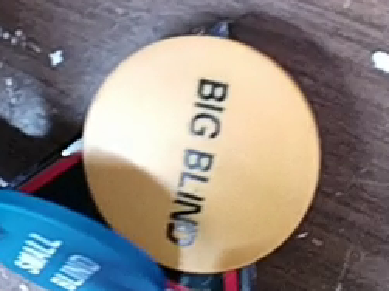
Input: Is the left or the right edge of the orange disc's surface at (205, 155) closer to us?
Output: Right
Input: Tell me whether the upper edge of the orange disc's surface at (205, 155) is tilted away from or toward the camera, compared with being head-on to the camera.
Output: Toward
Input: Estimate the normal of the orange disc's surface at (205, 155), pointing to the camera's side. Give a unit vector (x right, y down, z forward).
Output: [-0.25, 0.19, -0.95]
